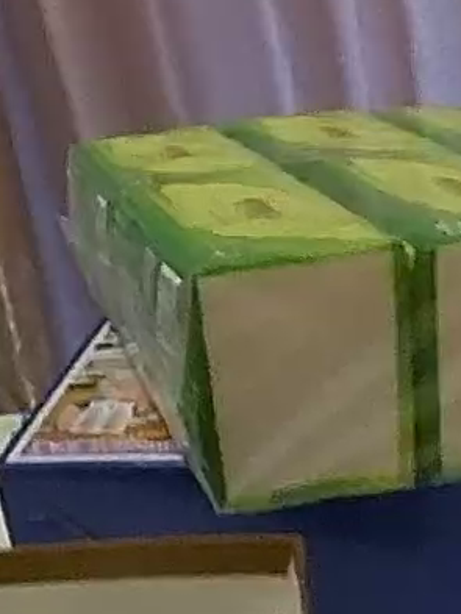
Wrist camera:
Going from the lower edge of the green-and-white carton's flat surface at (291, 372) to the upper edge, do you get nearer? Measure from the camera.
yes
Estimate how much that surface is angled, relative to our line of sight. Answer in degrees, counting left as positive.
-17
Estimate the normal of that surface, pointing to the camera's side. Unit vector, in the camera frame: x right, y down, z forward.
[0.24, 0.31, -0.92]
